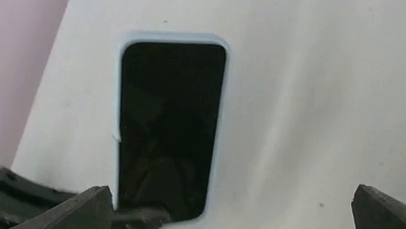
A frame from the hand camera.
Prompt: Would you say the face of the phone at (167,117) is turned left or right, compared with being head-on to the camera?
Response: right

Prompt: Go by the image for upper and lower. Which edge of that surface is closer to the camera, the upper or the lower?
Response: the upper edge

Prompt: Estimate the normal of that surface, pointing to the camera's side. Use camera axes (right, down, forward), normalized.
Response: x=0.40, y=0.43, z=-0.81

